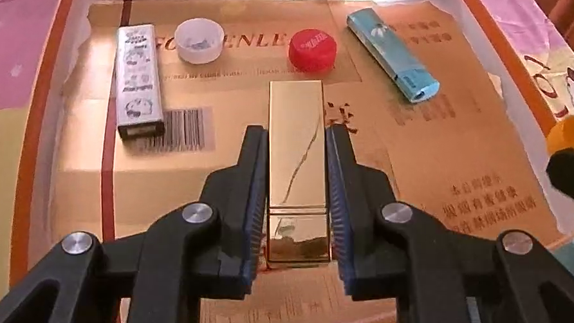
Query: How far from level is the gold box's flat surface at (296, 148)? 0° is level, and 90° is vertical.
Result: 9 deg.
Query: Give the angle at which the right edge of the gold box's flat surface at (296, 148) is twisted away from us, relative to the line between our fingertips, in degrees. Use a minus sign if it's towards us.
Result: 0
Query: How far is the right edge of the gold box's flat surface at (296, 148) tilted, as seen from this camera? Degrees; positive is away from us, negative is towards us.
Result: 1
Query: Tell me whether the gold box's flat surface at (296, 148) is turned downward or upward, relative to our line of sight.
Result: Up.
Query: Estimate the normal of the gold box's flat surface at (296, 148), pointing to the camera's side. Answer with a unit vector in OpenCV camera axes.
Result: [-0.01, -0.41, -0.91]
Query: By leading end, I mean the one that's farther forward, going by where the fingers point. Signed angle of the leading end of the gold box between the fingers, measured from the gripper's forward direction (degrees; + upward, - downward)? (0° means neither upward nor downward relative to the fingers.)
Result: 34
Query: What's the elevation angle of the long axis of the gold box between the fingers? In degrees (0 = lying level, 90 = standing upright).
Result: 5 deg.
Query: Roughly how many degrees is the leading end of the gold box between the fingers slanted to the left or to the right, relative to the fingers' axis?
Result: Right by 1 deg.
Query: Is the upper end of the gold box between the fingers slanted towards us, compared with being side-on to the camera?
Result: No.
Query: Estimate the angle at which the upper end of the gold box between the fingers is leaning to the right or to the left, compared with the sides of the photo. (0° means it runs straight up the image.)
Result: Right by 1 deg.
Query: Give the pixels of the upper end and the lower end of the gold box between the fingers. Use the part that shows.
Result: (299, 80) and (296, 266)
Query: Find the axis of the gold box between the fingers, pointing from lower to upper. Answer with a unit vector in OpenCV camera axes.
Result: [0.03, -0.92, 0.38]
